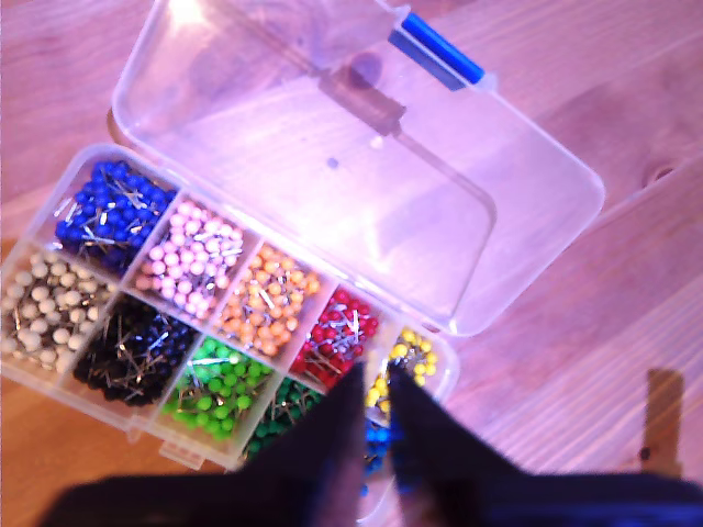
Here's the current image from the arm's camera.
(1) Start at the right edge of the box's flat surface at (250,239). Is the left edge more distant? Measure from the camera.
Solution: No.
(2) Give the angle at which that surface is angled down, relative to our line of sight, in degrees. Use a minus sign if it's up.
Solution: -5
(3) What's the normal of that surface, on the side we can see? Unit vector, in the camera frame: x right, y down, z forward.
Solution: [0.33, -0.05, -0.94]
